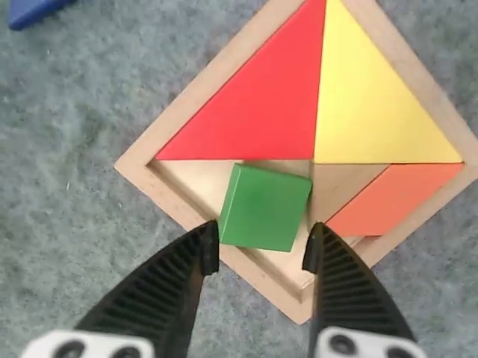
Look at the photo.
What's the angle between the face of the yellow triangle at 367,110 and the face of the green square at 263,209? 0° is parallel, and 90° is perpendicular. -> 2 deg.
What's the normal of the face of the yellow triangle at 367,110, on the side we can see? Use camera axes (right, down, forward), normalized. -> [0.06, 0.26, -0.96]
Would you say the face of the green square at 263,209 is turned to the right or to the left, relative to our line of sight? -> To the right.
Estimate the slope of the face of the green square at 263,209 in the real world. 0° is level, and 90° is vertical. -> 3 deg.
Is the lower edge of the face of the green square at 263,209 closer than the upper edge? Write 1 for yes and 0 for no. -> 0
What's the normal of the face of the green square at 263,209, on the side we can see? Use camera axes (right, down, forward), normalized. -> [0.10, 0.27, -0.96]
